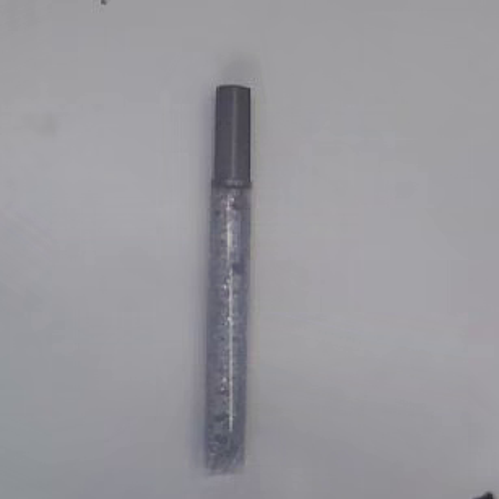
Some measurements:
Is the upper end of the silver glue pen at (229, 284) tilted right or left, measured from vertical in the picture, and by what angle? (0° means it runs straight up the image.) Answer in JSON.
{"direction": "right", "degrees": 2}
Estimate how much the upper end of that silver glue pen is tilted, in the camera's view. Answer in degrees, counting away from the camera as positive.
0
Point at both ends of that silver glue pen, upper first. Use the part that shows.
(235, 85) and (224, 472)
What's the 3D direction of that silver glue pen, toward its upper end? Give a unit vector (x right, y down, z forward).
(0.03, -1.00, 0.04)
